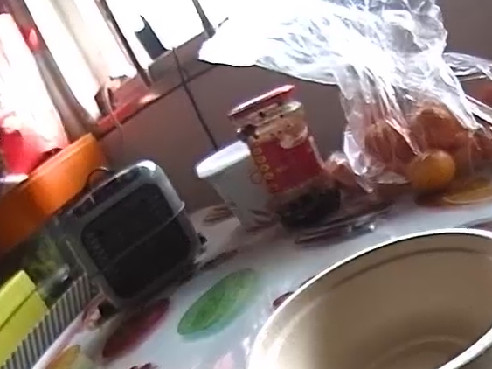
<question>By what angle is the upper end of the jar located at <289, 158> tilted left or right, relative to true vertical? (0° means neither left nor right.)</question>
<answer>right by 4°</answer>
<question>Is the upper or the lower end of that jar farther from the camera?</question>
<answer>the lower end</answer>
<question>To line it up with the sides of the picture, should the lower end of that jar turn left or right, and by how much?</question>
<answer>turn it left by 21°</answer>
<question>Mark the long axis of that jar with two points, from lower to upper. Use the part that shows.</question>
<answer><314, 224> and <263, 94></answer>
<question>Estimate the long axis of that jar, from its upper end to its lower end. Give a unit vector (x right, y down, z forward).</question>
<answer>(0.41, 0.90, 0.16)</answer>
